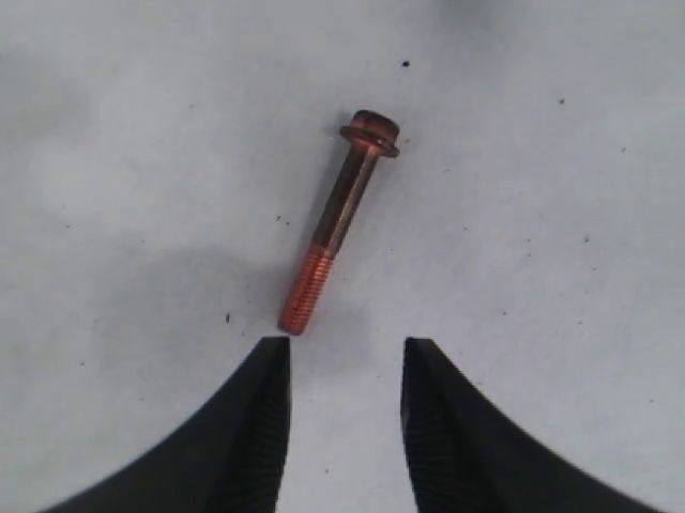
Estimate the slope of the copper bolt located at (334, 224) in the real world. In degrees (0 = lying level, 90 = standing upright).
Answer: 2 degrees
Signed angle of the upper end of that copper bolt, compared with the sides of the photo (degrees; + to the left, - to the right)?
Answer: -24
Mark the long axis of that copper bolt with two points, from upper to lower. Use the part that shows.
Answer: (383, 115) and (286, 332)
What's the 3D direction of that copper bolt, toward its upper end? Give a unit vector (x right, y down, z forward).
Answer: [0.40, -0.92, -0.02]
